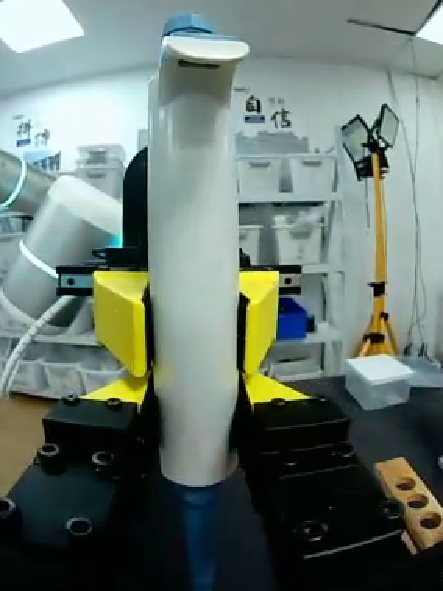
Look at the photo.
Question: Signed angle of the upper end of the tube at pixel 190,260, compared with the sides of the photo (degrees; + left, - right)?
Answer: 3

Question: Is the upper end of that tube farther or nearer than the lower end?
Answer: Nearer.

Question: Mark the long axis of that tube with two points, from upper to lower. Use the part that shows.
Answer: 179,33 and 203,485

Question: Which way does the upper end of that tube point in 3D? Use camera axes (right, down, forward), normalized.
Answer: [-0.04, -0.97, -0.26]

